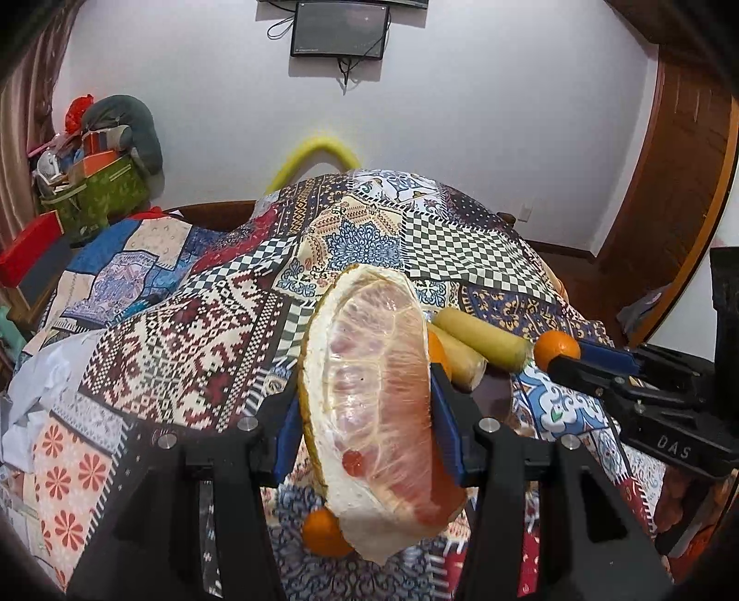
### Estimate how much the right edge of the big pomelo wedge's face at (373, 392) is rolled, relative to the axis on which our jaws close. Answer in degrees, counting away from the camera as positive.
20

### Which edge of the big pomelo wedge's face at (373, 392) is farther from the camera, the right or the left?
right

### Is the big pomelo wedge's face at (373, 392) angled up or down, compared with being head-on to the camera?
up

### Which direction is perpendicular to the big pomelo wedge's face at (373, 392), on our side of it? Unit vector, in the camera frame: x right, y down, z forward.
x=0.35, y=-0.44, z=-0.83

